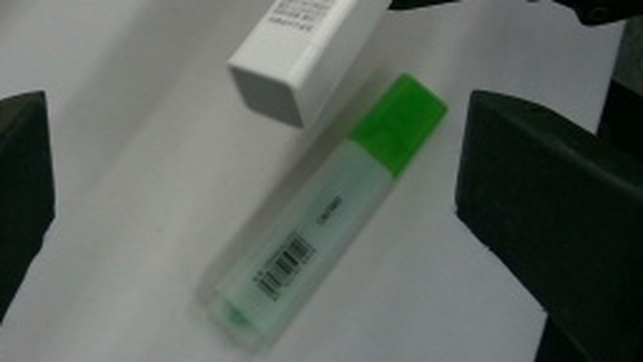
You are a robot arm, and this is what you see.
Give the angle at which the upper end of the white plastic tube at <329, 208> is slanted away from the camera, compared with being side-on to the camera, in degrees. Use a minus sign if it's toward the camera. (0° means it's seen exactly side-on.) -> 20
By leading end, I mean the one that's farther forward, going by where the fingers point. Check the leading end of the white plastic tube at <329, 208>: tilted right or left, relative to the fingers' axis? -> right
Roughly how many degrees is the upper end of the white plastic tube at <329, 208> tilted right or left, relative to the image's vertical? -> right by 38 degrees
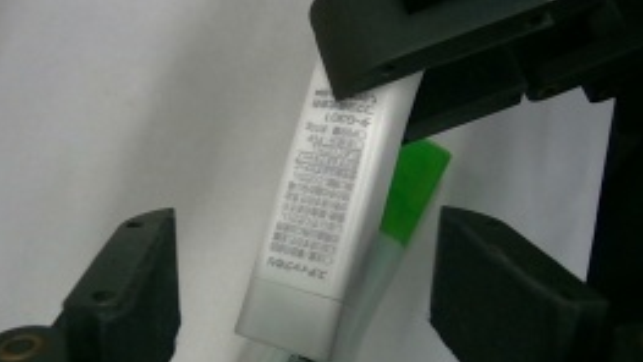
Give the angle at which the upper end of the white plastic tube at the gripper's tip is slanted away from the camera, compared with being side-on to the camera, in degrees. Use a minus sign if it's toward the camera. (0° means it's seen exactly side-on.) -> 10
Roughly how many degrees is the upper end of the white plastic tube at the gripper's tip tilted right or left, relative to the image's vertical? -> right by 20 degrees
